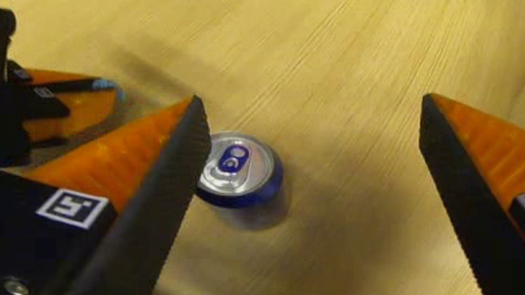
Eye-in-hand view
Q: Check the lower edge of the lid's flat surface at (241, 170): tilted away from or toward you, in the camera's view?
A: toward
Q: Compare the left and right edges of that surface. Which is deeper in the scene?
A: left
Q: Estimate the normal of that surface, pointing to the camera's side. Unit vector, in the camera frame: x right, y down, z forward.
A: x=-0.15, y=-0.36, z=-0.92
